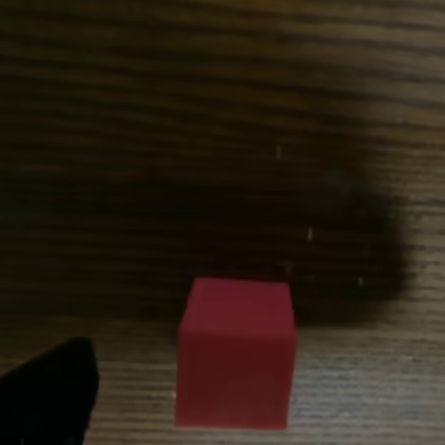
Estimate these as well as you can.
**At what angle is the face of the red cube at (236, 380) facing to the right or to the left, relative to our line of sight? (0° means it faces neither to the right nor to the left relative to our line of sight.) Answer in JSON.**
{"direction": "left", "degrees": 3}

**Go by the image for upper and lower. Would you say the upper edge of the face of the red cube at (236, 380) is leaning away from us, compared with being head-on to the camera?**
no

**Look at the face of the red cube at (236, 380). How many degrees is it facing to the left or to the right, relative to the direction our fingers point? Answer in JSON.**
{"direction": "right", "degrees": 7}

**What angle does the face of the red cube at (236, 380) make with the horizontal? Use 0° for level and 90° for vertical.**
5°

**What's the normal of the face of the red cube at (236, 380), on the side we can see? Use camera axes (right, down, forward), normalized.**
[-0.09, 0.18, -0.98]

